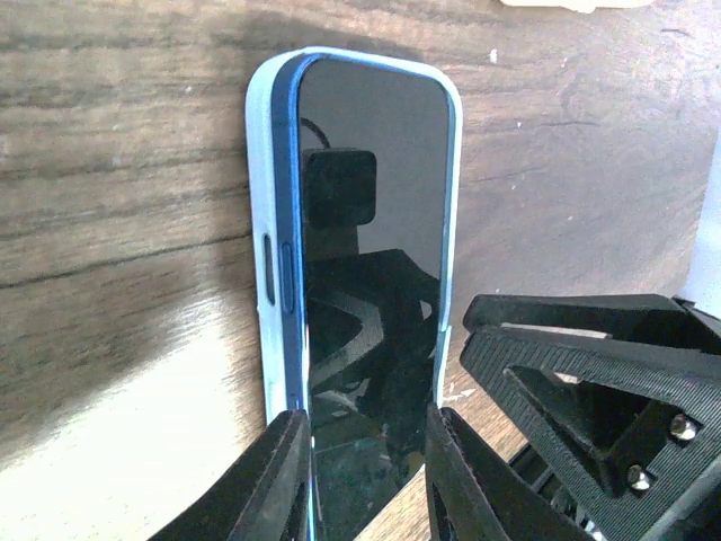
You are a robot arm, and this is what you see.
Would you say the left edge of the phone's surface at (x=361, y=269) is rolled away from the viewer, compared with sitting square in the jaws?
Nope.
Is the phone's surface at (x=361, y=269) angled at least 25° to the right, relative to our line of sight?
Yep.
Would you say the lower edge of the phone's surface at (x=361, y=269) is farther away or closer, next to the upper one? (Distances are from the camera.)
Farther away.
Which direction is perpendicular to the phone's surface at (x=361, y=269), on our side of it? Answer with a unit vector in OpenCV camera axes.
(0.71, 0.21, -0.67)
